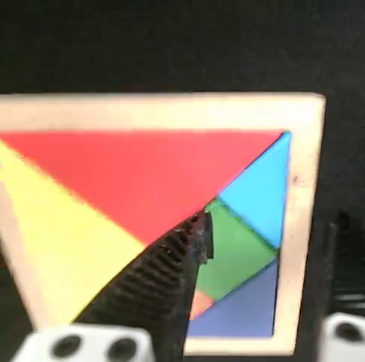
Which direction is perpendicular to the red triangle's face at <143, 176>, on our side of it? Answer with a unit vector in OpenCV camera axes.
x=-0.12, y=0.46, z=-0.88

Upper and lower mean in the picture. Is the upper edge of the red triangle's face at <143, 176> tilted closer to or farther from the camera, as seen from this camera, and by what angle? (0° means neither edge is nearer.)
Closer by 28°

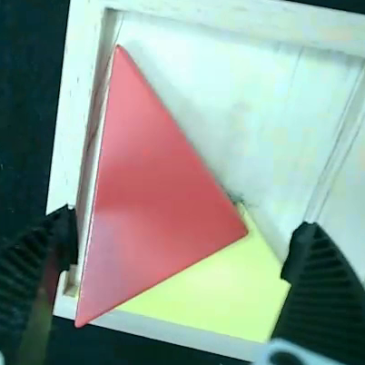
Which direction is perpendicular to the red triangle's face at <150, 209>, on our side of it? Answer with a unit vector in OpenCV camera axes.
x=0.03, y=0.35, z=-0.94

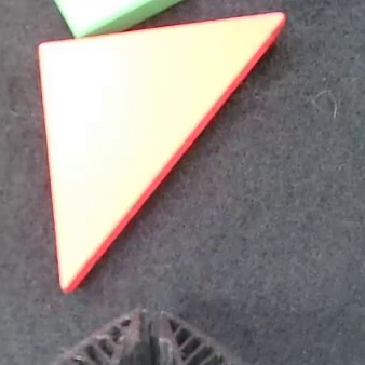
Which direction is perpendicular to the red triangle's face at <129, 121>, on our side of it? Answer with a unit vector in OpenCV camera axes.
x=-0.03, y=-0.18, z=-0.98

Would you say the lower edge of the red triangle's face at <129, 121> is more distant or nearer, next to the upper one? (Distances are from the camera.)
Nearer

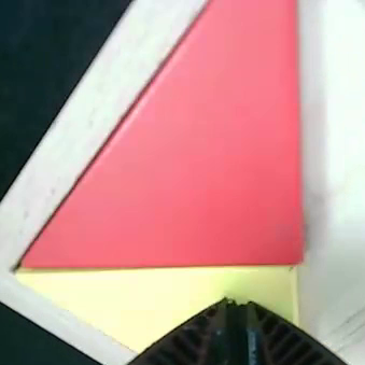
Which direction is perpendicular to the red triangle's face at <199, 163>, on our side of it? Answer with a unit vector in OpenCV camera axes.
x=-0.20, y=0.40, z=-0.89

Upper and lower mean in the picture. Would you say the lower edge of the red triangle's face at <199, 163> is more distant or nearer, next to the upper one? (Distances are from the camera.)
More distant

